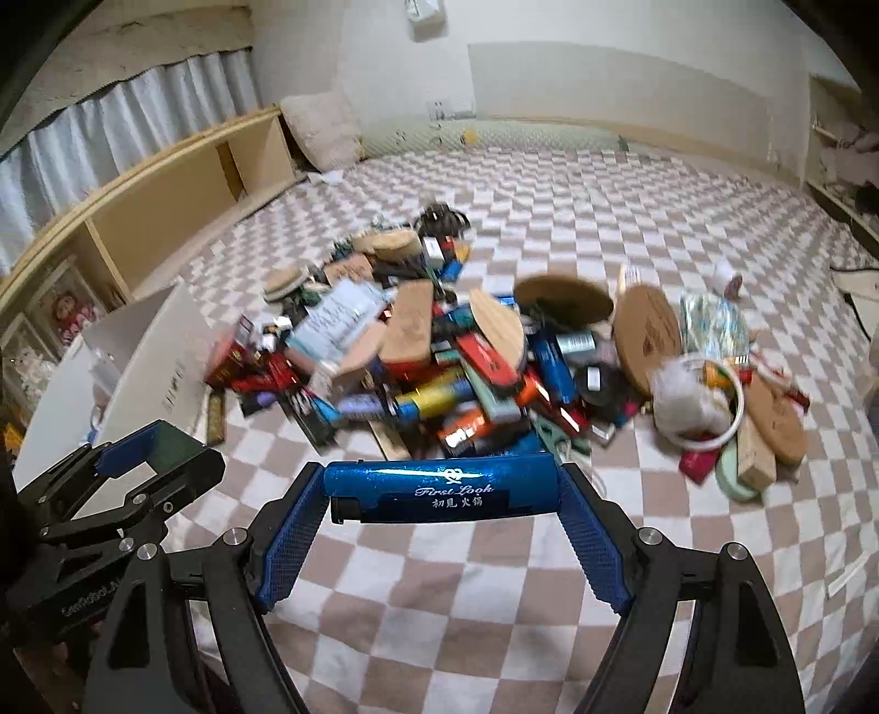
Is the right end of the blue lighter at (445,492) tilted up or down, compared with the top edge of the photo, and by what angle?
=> 4° up.
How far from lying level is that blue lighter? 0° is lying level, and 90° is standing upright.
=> 8°.
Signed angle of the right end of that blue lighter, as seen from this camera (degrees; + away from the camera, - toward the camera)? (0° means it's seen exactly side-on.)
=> 2
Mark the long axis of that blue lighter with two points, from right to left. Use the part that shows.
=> (568,478) and (322,496)
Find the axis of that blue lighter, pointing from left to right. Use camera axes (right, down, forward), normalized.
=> [1.00, -0.06, 0.04]
